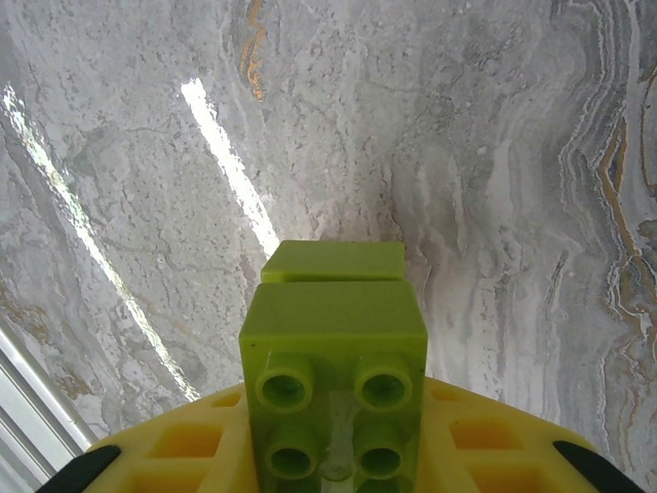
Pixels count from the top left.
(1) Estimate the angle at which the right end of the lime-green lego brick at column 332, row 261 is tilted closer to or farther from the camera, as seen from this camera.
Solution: closer to the camera by 2 degrees
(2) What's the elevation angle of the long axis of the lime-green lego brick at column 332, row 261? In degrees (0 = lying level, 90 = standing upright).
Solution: 9 degrees
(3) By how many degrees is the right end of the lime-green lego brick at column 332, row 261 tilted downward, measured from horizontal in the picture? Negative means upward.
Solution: -2
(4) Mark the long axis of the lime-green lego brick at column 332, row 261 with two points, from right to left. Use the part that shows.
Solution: column 403, row 259 and column 260, row 264
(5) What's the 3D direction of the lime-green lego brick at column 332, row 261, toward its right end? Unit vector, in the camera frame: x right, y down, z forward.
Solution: x=1.00, y=-0.04, z=-0.04
